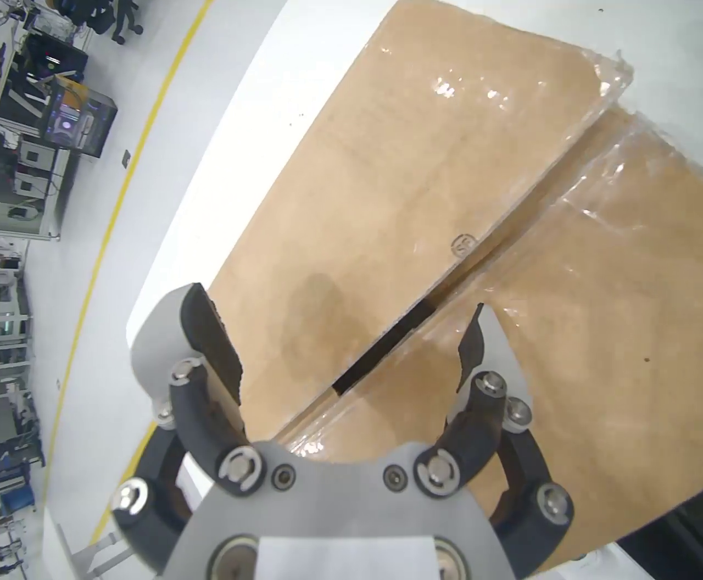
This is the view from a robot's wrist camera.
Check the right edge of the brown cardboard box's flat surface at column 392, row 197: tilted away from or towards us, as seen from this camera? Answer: towards
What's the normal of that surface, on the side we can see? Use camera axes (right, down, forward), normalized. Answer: x=-0.44, y=0.02, z=-0.90
